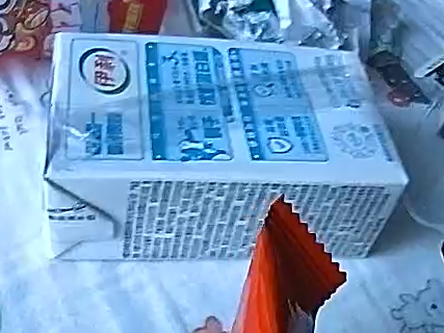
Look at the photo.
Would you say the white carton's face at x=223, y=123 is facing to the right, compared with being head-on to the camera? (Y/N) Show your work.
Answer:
Normal (right, down, forward): x=0.17, y=-0.67, z=-0.73
Result: Y
